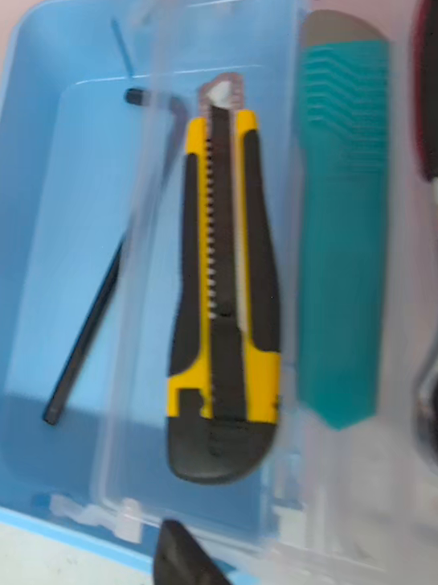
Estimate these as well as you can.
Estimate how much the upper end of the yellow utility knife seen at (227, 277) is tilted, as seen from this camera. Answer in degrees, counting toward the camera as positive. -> -23
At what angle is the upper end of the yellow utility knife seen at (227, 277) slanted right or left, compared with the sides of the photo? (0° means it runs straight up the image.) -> 0°
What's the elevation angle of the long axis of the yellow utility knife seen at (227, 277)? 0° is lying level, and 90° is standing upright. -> 3°
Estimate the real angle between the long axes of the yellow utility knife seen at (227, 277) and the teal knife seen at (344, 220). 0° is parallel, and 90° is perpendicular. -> 7°
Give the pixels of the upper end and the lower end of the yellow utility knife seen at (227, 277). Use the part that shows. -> (226, 73) and (227, 489)
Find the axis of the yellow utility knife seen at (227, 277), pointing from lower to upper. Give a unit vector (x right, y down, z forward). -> (0.02, -0.95, 0.32)
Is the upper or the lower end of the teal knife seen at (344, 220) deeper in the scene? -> Upper
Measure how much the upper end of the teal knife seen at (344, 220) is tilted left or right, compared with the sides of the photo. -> Right by 1°
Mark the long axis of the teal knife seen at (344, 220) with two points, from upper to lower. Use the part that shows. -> (346, 6) and (341, 429)
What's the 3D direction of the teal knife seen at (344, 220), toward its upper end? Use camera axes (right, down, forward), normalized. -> (0.08, -0.97, 0.23)
